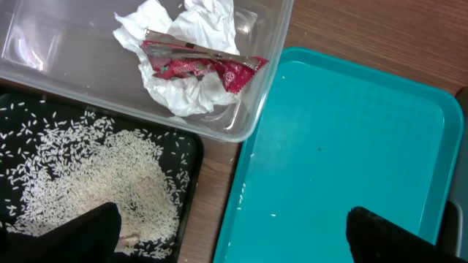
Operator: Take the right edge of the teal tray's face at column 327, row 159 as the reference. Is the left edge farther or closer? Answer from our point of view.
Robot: Closer.
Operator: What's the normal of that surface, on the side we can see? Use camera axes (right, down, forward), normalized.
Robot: [0.10, 0.00, -1.00]
